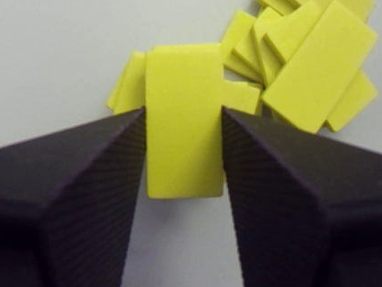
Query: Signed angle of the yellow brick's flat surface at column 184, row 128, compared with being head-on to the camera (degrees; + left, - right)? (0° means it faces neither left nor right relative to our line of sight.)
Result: 0
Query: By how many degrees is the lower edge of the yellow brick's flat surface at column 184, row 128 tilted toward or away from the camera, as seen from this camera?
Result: 6° away
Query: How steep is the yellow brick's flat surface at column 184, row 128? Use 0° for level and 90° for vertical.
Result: 4°
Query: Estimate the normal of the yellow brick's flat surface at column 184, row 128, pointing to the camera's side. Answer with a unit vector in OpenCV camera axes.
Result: (0.02, 0.14, -0.99)
